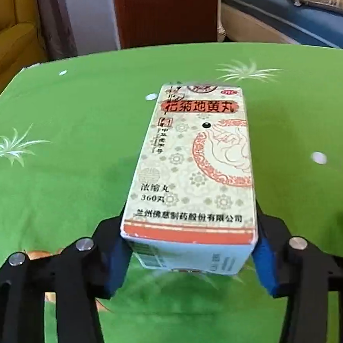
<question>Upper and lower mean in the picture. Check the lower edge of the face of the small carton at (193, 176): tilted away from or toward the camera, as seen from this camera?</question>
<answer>Toward</answer>
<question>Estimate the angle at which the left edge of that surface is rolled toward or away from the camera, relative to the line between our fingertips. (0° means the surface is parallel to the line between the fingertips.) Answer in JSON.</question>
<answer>{"direction": "away", "degrees": 3}</answer>
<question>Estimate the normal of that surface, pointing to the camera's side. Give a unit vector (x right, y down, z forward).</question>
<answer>(-0.11, -0.58, -0.81)</answer>
